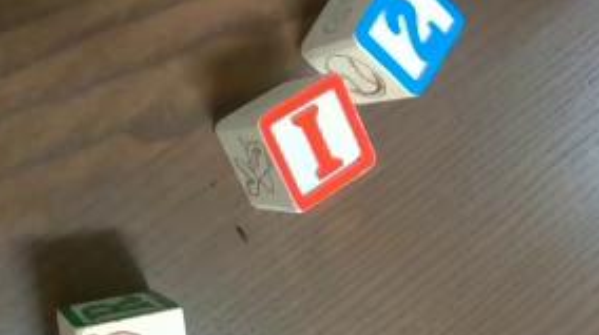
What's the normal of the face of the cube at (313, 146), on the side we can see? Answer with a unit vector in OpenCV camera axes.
[0.50, 0.01, -0.87]
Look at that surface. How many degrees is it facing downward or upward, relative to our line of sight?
Up by 1°
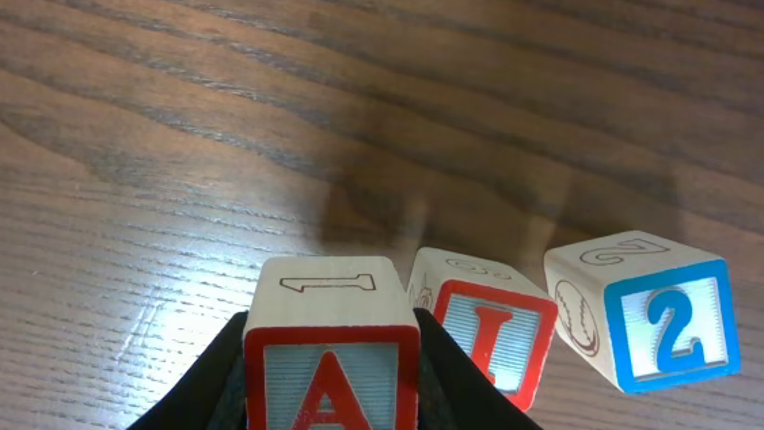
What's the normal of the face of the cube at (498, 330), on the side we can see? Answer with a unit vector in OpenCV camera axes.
[0.10, 0.17, -0.98]
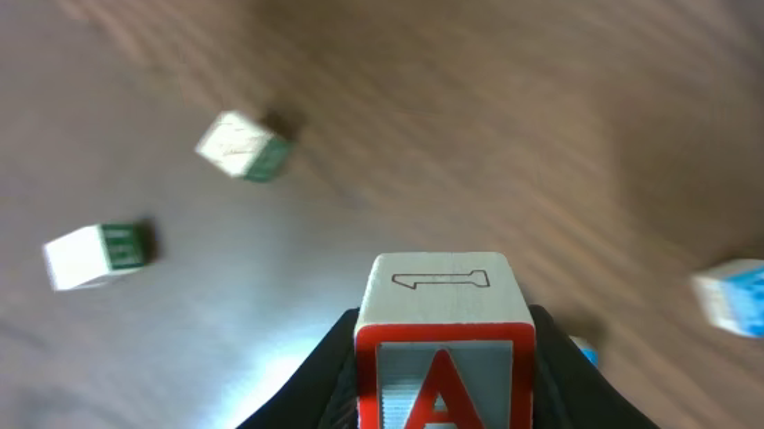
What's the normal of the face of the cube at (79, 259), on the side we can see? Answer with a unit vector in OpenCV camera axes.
[-0.24, -0.05, -0.97]
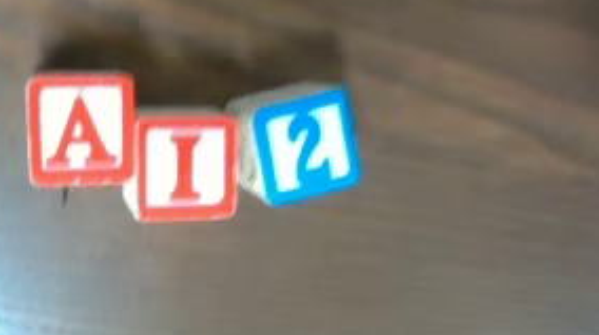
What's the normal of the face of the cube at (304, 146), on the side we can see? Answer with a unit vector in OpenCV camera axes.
[0.37, 0.16, -0.92]
